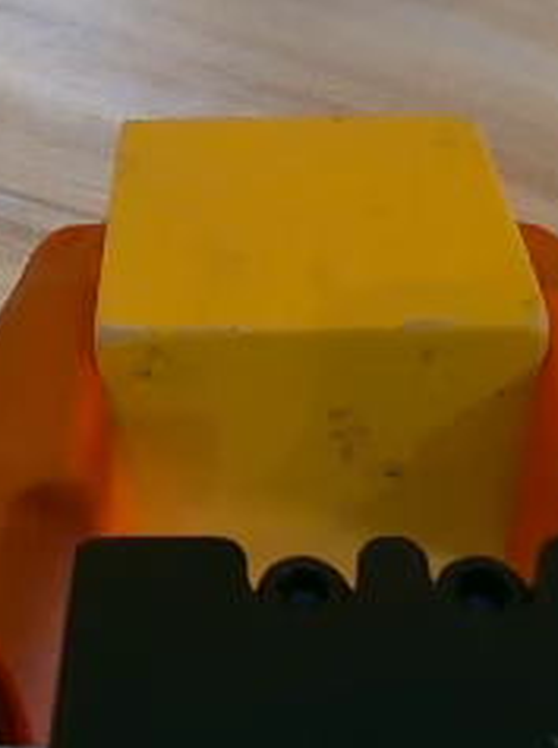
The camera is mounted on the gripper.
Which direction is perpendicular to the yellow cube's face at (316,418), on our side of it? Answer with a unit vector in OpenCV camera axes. x=0.02, y=0.68, z=-0.73
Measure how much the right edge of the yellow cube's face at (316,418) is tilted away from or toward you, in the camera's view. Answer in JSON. {"direction": "away", "degrees": 4}
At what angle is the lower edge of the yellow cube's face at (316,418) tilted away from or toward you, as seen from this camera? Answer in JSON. {"direction": "away", "degrees": 45}
